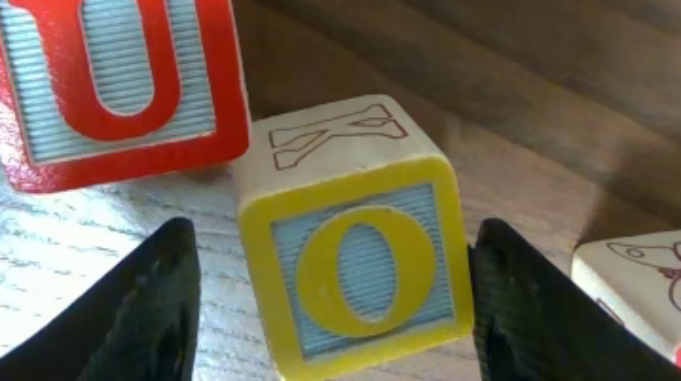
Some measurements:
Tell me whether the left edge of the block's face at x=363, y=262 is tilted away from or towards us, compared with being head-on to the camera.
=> Towards.
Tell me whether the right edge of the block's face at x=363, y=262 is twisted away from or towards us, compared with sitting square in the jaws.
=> Away.
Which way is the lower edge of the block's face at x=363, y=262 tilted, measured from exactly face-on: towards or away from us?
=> Away.
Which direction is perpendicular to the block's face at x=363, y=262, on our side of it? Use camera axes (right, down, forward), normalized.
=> (0.16, 0.37, -0.91)
